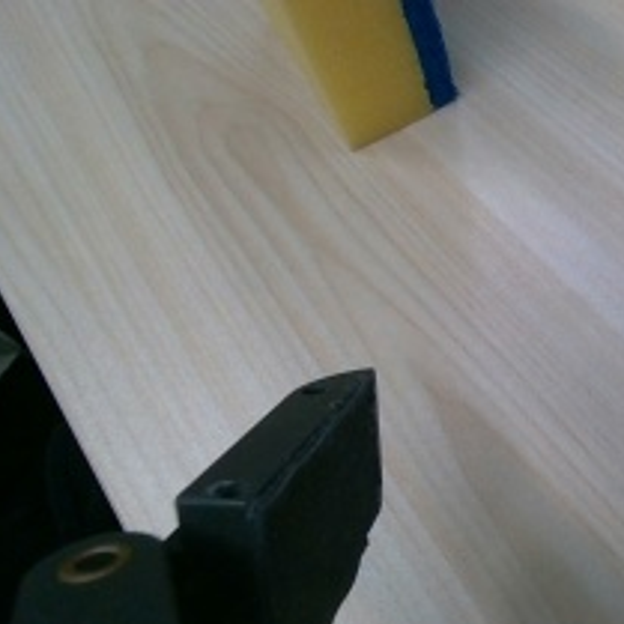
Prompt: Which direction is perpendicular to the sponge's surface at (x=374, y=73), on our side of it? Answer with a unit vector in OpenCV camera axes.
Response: x=0.30, y=0.72, z=-0.62

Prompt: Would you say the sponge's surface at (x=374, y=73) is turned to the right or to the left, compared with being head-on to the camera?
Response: right

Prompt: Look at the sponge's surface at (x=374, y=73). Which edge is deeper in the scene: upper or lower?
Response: lower

